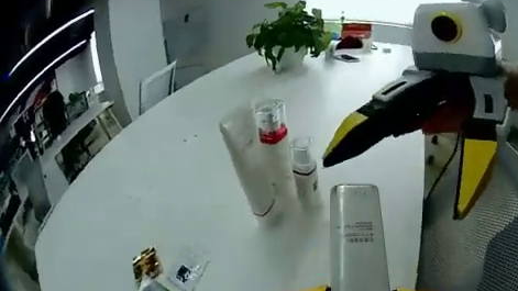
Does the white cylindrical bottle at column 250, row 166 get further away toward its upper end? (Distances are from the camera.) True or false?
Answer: false
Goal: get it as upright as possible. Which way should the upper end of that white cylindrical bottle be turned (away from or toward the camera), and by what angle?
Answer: turn it 1 degree toward the camera
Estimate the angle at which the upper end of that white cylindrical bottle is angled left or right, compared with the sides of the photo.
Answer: 18 degrees left
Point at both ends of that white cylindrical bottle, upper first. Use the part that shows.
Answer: column 233, row 109 and column 270, row 222
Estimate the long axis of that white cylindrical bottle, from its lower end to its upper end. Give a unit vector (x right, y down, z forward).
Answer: (-0.24, -0.83, -0.50)
